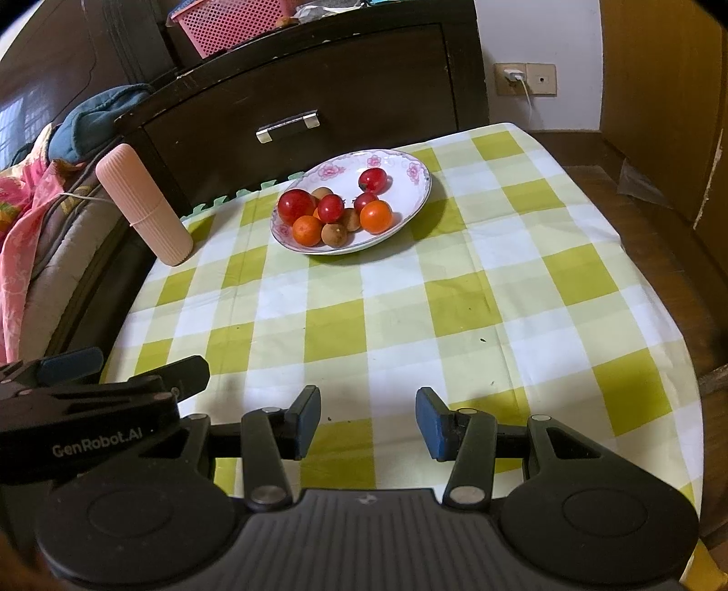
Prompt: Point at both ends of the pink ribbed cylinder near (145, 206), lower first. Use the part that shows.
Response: (182, 261) and (111, 150)

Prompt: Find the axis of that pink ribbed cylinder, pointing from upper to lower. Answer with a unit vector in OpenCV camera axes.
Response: x=0.18, y=0.64, z=0.75

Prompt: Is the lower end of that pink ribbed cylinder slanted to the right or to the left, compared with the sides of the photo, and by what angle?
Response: Right by 33°.

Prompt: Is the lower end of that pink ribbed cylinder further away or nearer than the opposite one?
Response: Further away.

